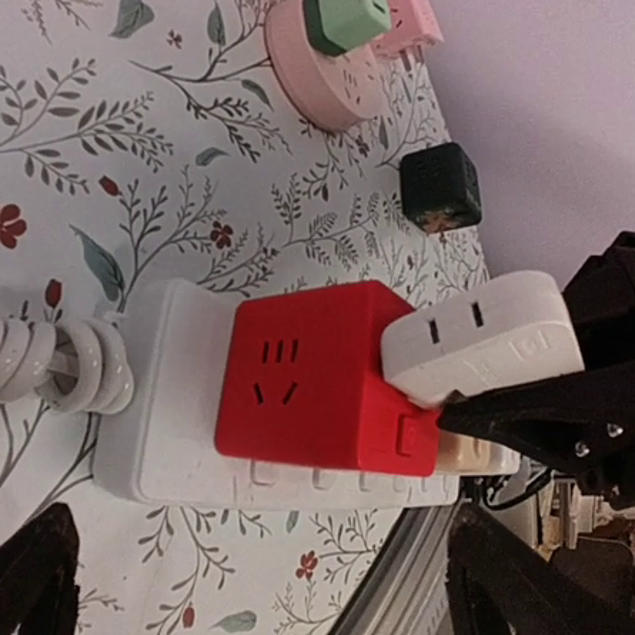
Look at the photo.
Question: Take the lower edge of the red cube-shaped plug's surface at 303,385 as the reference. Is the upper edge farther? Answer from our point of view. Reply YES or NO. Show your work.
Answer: Normal (right, down, forward): [-0.52, -0.33, -0.79]
Result: YES

